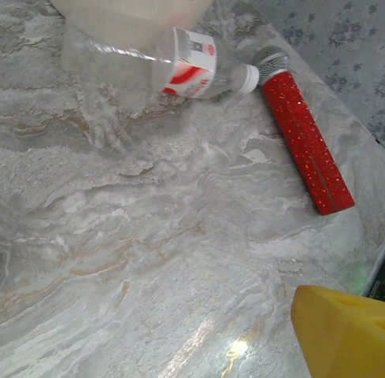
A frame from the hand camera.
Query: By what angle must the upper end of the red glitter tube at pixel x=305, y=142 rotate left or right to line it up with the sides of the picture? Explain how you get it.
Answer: Ends: upper x=273, y=75; lower x=338, y=211
Result: turn it right by 26 degrees
